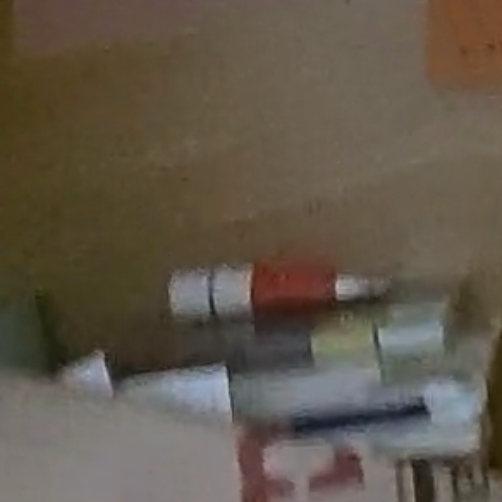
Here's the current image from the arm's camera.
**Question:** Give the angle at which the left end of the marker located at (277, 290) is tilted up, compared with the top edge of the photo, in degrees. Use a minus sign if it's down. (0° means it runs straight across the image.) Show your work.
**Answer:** Ends: left (169, 296); right (387, 285)
Result: -3

